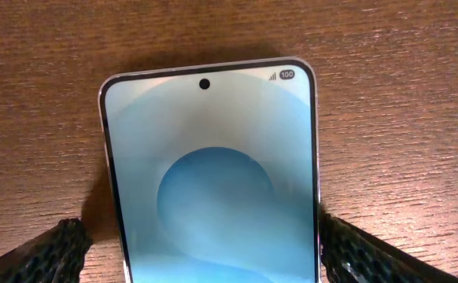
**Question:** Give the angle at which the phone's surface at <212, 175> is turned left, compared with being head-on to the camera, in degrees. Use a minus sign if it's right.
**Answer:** 0

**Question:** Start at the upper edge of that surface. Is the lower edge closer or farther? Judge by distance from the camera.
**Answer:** farther

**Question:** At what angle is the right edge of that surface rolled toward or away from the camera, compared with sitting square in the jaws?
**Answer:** toward by 1°

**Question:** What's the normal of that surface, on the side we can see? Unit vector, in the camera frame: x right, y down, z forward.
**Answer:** x=0.07, y=0.11, z=-0.99

